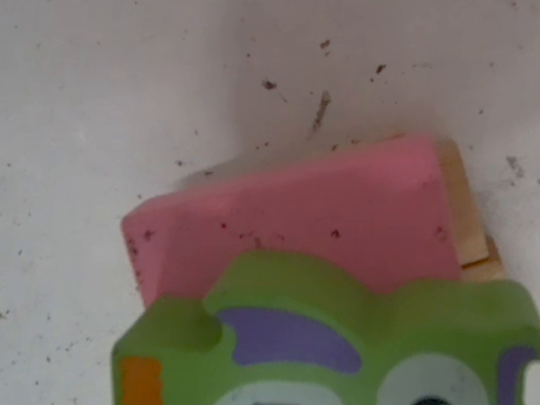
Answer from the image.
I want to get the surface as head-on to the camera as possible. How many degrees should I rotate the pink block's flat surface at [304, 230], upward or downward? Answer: turn it up by 16°
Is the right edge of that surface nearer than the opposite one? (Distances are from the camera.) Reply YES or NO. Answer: YES
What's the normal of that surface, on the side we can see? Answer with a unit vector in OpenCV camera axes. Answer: x=-0.22, y=0.22, z=-0.95
